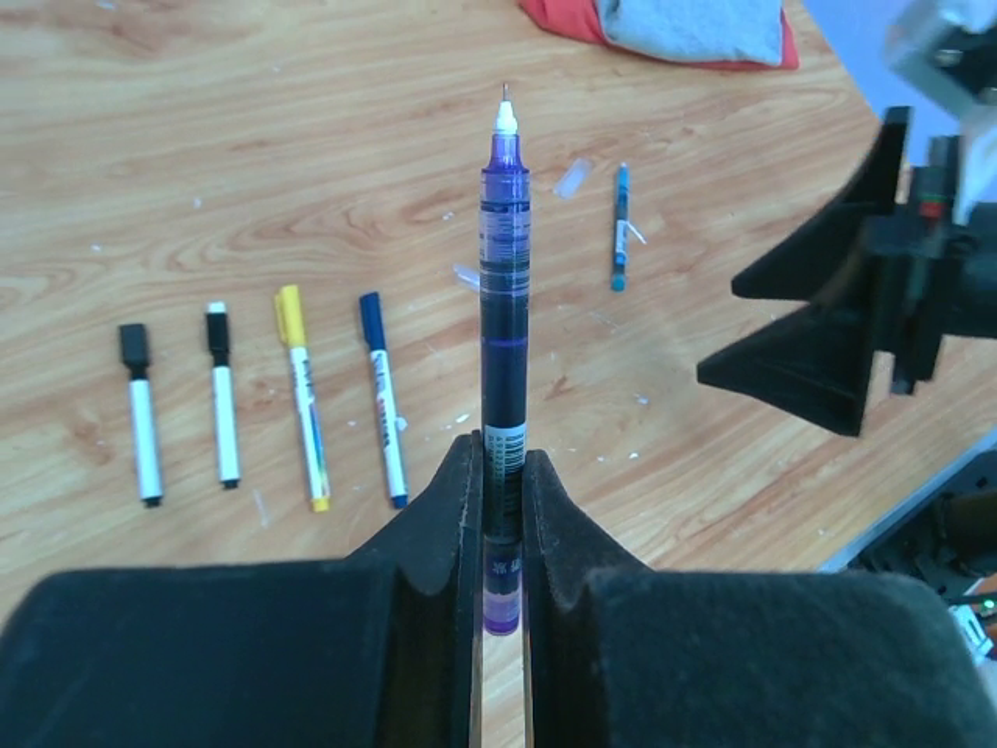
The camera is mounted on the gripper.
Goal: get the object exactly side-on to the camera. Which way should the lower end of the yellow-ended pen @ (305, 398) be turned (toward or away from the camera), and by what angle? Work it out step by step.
Ends: lower (325, 510); upper (285, 286)
Axis, upper to lower (right, down, forward): [0.24, 0.93, -0.26]
Result: Turn it away from the camera by 17 deg
